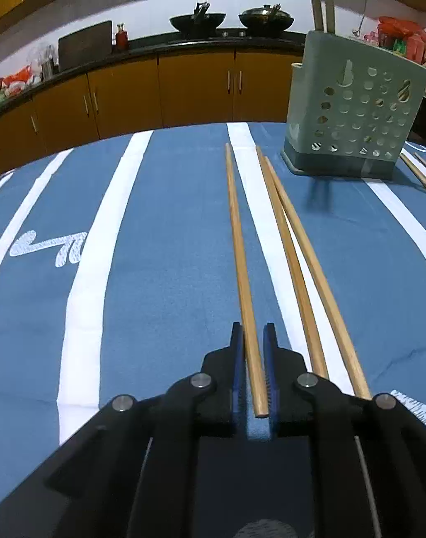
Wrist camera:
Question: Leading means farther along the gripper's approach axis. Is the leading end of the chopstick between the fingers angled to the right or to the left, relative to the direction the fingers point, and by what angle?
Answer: 8° to the left

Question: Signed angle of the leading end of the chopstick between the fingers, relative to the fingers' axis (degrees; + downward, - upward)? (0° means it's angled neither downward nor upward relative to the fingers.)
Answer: -34

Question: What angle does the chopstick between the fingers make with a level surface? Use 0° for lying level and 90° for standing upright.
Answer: 3°

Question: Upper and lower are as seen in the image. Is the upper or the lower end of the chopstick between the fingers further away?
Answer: the upper end

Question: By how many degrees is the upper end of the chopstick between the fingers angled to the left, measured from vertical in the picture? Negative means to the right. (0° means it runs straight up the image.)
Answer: 7

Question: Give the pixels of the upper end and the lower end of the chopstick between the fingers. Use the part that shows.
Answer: column 226, row 143 and column 262, row 417

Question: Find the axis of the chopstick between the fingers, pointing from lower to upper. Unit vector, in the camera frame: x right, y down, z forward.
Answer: [-0.02, -0.75, 0.66]

